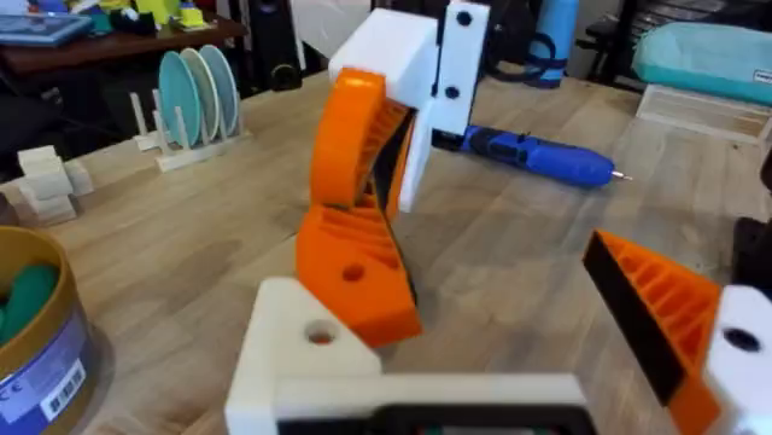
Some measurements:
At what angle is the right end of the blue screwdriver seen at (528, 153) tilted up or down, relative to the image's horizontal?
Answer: Down by 16 degrees
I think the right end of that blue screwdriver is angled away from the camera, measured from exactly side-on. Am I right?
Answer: Nope
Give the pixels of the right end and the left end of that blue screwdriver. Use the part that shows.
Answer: (630, 182) and (437, 127)
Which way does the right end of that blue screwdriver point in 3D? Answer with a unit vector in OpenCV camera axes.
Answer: x=0.86, y=0.34, z=-0.39
